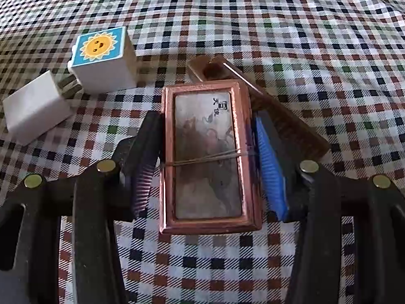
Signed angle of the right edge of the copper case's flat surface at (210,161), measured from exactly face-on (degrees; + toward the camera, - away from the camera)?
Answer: 7
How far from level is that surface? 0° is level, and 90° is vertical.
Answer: 9 degrees
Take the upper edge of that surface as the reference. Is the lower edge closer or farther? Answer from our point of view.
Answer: closer
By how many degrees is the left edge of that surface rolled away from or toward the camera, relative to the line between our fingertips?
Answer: 8 degrees away
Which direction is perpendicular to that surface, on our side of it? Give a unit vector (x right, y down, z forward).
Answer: x=-0.14, y=-0.22, z=-0.96
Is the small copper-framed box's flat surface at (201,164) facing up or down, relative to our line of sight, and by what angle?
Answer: 10 degrees up
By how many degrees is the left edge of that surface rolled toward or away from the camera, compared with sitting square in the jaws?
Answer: 8 degrees away
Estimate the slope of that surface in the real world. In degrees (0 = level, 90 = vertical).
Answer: 9 degrees
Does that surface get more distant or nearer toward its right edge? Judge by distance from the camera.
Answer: nearer
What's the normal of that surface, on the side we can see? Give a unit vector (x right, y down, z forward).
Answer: x=-0.14, y=-0.22, z=-0.96
